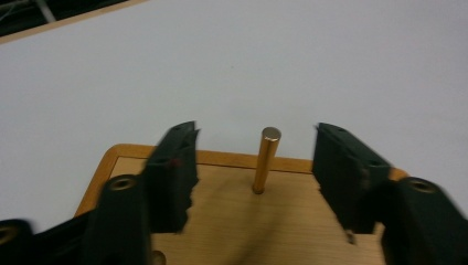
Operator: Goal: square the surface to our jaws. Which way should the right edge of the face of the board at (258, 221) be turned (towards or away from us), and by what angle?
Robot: Turn it towards us by 3 degrees.
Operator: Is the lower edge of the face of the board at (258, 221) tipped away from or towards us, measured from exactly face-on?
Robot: Towards.
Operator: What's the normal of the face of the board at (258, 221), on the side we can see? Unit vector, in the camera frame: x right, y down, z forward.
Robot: (0.05, -0.61, -0.79)
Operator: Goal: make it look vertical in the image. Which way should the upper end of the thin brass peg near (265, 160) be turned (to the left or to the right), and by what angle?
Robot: Turn it left by 15 degrees.
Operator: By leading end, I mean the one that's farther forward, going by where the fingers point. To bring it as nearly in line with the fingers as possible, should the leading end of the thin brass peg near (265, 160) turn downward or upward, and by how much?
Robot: Turn it up by 62 degrees.
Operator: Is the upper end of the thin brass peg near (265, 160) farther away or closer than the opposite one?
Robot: Closer.
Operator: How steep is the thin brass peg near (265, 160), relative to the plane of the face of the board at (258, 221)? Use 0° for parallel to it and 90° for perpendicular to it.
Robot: 83 degrees.
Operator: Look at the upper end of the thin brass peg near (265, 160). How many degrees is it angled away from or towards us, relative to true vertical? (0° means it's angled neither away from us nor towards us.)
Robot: Away by 6 degrees.
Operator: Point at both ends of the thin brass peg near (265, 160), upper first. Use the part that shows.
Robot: (273, 127) and (256, 193)
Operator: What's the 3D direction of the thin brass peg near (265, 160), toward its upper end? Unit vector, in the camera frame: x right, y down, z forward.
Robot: (0.07, -0.70, -0.71)
